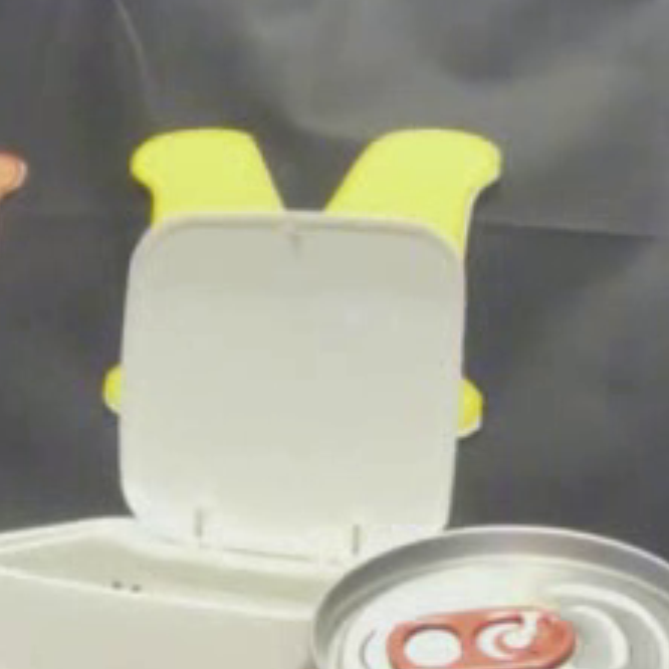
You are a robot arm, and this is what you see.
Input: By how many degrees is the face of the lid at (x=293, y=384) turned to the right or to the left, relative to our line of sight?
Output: 17 degrees to the left.
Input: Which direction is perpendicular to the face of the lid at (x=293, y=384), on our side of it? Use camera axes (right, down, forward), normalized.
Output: (-0.25, -0.02, -0.97)
